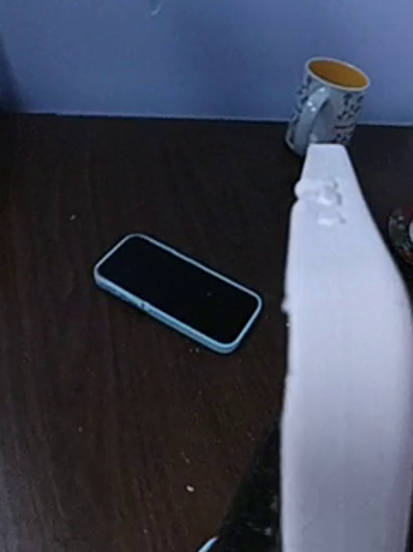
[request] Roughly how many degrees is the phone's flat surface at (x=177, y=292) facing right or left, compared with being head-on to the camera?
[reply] right by 9°
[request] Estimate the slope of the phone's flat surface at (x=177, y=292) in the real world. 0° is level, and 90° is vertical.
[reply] 1°
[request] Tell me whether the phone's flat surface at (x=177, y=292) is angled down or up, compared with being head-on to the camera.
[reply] up
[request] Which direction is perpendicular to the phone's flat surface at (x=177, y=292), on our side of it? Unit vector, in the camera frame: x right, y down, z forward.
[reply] x=0.15, y=-0.68, z=-0.72
